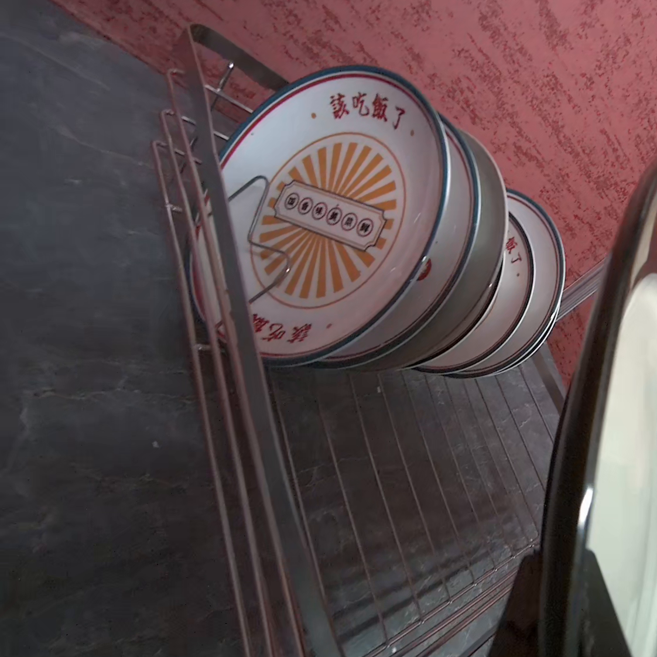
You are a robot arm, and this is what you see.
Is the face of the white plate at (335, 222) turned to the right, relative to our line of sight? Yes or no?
no
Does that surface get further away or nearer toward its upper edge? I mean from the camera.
further away
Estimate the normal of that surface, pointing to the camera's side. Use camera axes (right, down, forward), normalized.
(-0.68, -0.26, -0.69)
